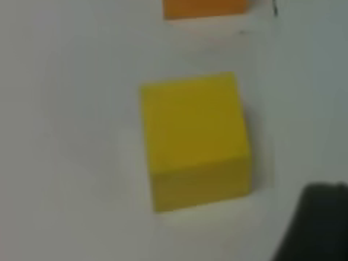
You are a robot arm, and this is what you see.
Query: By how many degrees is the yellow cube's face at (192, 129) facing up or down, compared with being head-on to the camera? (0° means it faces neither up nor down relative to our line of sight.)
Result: Up by 27°
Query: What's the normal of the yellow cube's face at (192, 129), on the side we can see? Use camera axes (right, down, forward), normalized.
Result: x=0.01, y=-0.46, z=-0.89
